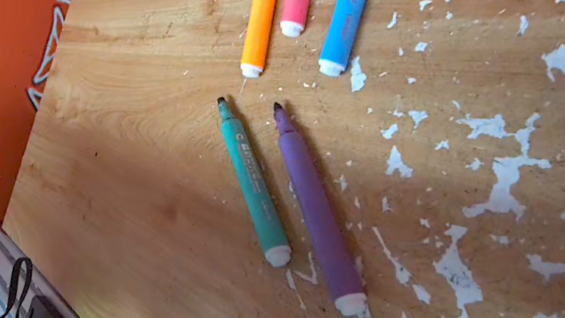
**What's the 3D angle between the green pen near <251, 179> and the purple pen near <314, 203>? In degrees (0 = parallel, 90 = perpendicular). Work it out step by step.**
Ends: lower <283, 266>; upper <221, 97>
Axis, upper to lower (right, down, forward): [0.34, 0.78, -0.53]
Other ends: upper <277, 102>; lower <355, 316>
Other axis, lower to upper: [-0.28, -0.82, 0.49]
Result: 4 deg

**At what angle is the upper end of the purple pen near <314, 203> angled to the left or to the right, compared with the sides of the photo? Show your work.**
Ends: upper <277, 102>; lower <355, 316>
Result: to the left by 20 deg

